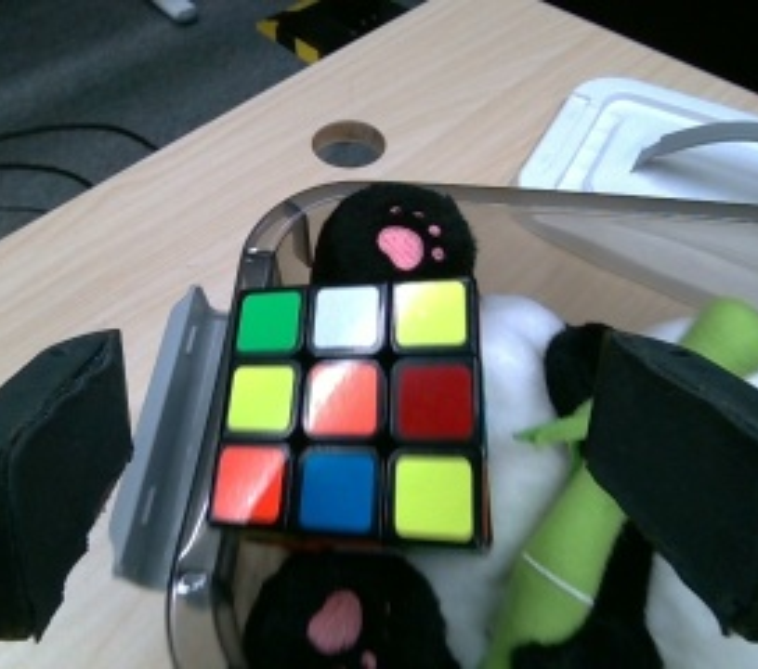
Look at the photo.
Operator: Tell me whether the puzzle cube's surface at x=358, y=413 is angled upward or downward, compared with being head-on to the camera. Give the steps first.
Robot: Normal (right, down, forward): [-0.14, -0.45, -0.88]
Result: up
